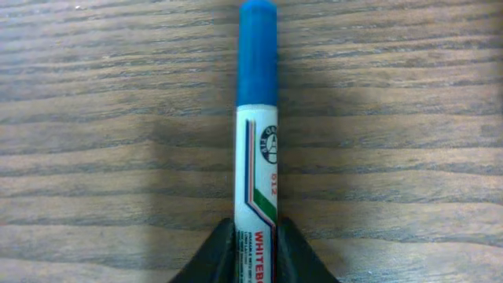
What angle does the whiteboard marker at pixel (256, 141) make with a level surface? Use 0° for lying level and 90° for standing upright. 1°.
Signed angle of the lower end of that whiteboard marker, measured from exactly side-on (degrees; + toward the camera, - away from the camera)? 8
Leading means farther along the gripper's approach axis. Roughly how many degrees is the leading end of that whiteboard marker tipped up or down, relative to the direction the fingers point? 58° up.
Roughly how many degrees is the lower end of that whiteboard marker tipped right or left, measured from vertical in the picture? 0°.
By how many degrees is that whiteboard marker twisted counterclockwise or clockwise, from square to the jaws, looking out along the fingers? 1° counterclockwise.
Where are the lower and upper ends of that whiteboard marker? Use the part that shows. (256, 282) and (256, 0)
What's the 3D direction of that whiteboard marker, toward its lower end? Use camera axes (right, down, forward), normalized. [0.00, 0.99, -0.10]
